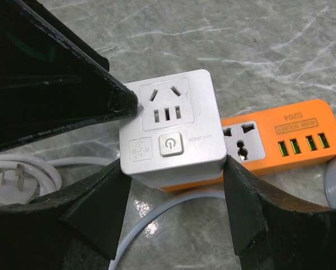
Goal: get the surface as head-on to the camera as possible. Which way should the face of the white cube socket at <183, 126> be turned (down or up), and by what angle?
turn it down by 20°
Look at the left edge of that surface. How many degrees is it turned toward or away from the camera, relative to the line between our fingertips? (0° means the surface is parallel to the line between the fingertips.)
away from the camera by 8°
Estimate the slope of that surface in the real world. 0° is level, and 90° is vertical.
3°
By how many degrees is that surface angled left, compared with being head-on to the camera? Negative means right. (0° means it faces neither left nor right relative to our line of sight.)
10
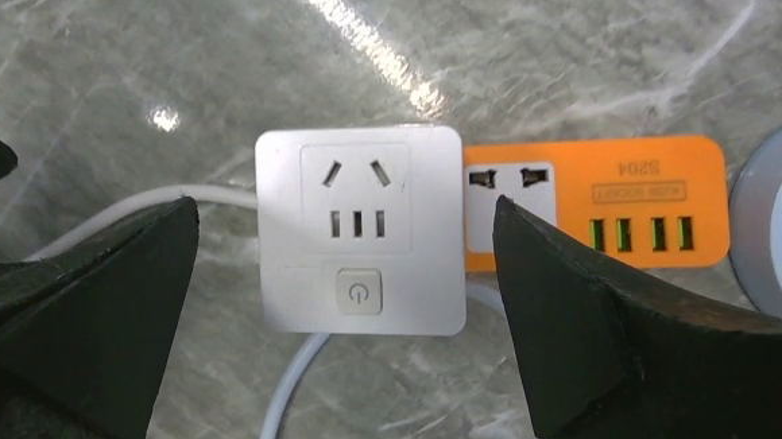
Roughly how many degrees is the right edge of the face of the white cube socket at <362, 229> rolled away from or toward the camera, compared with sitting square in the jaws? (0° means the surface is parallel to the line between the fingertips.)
toward the camera by 7°
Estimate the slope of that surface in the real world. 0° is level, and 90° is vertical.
2°
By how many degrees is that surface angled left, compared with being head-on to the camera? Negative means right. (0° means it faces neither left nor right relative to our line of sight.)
8
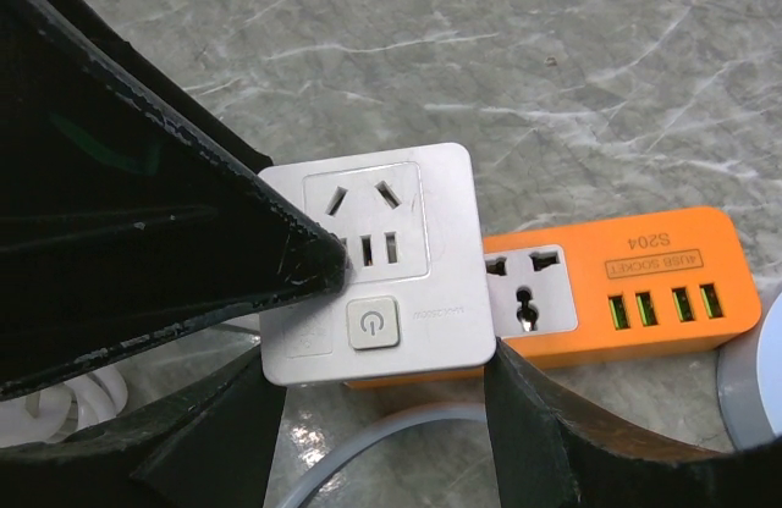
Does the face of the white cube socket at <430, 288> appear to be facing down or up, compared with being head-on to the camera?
up
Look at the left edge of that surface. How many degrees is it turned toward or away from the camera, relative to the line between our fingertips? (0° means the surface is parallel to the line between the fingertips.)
away from the camera by 5°
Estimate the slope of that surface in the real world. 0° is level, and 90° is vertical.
8°
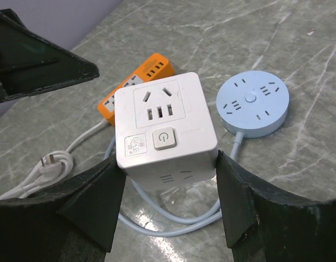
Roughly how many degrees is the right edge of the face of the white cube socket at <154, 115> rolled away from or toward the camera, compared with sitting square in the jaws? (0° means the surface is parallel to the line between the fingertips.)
toward the camera by 7°
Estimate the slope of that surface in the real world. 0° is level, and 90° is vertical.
12°
